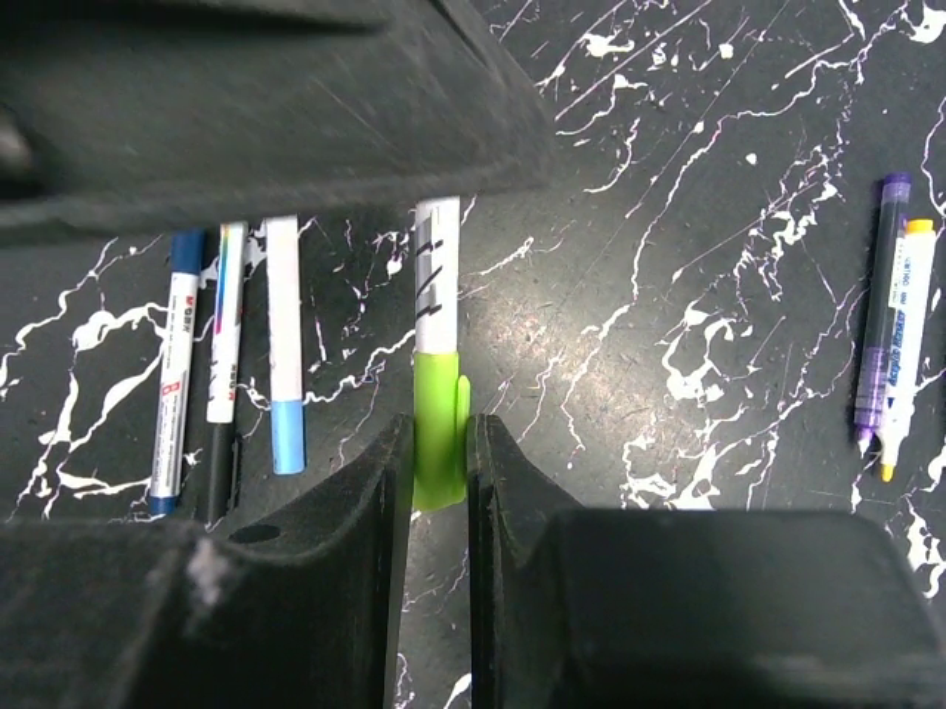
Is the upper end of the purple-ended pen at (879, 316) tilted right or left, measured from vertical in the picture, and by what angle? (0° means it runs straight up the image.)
6° right
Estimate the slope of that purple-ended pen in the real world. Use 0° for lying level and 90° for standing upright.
0°
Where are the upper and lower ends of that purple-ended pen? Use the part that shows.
(895, 173) and (863, 452)
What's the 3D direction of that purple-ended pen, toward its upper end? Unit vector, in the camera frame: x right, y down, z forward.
(0.12, -0.99, 0.02)
